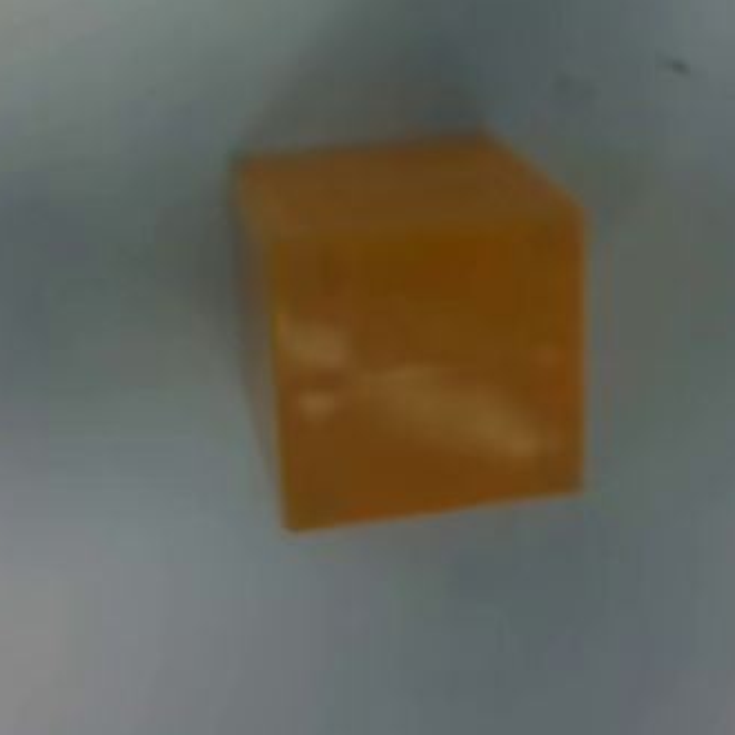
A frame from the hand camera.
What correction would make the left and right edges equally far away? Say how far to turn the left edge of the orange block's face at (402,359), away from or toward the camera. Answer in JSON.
{"turn": "away", "degrees": 14}

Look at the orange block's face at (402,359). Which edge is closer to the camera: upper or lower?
The upper edge.

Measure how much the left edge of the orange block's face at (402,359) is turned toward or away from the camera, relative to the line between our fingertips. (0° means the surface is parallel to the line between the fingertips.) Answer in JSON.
{"direction": "toward", "degrees": 10}

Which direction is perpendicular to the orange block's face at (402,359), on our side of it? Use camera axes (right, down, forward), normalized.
(0.21, 0.37, -0.91)

